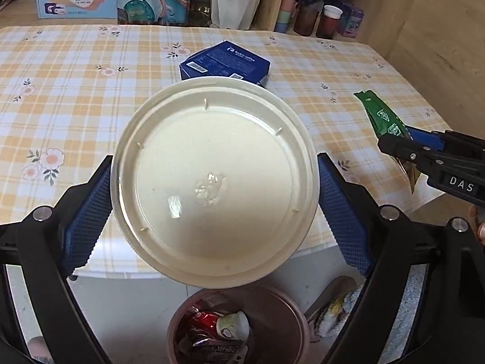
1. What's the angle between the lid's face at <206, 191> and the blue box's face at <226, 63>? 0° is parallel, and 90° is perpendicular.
26°
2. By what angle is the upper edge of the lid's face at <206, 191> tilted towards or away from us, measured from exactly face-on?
6° away from us
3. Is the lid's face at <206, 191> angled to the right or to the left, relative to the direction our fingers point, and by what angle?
2° to the right
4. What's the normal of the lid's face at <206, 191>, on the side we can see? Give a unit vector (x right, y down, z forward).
[0.13, -0.13, -0.98]
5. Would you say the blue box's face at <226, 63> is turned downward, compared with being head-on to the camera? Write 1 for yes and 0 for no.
0
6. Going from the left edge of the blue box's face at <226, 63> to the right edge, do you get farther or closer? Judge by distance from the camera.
Farther
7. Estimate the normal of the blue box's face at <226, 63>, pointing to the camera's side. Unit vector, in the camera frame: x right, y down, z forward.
[0.24, -0.53, -0.81]
